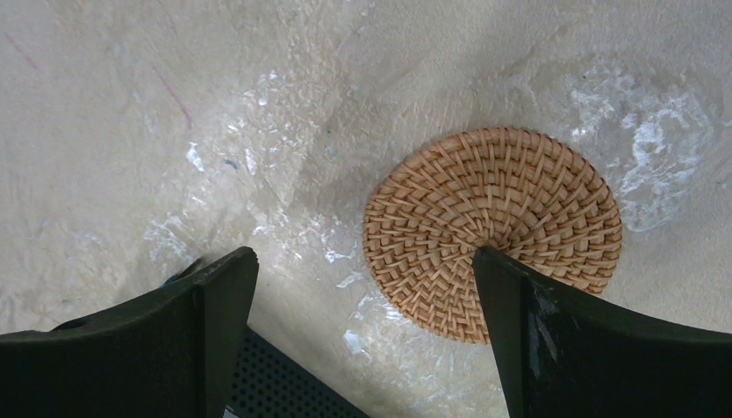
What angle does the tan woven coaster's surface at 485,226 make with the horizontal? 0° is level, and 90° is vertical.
2 degrees
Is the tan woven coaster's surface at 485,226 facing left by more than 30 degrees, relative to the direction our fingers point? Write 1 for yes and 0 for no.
0
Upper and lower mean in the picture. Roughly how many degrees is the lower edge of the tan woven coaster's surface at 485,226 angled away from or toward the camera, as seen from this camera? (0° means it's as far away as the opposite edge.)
Away from the camera by 25 degrees
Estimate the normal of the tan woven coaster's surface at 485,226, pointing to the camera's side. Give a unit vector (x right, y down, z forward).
(-0.24, 0.38, -0.89)
